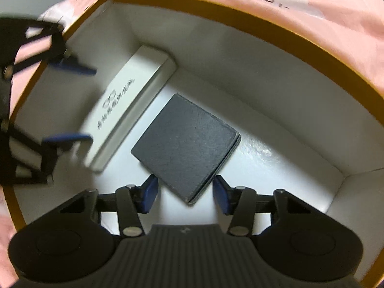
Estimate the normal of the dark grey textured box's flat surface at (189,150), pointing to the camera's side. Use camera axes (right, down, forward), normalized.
[-0.23, -0.22, -0.95]
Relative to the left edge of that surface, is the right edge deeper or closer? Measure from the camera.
Closer.
